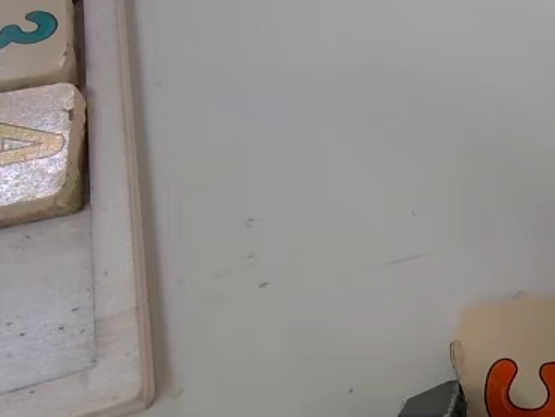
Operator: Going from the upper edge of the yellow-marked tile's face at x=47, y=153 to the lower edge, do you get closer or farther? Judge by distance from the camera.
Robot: Closer
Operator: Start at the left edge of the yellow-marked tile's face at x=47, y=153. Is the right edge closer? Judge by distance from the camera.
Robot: Yes
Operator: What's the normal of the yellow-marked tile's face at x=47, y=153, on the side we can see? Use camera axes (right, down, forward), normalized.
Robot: (-0.28, -0.61, -0.74)
